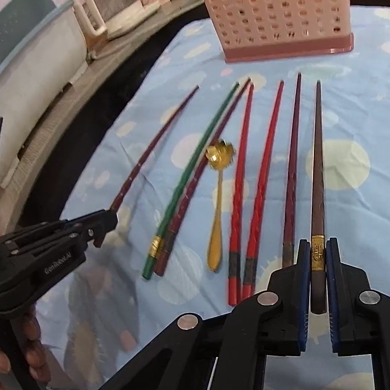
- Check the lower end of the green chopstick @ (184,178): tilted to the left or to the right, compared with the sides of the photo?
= to the left
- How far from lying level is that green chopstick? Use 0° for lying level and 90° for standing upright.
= 1°
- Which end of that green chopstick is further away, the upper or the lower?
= the upper end
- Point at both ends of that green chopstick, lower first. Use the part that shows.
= (144,279) and (238,82)
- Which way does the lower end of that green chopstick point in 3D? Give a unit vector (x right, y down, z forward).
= x=-0.39, y=0.85, z=-0.35
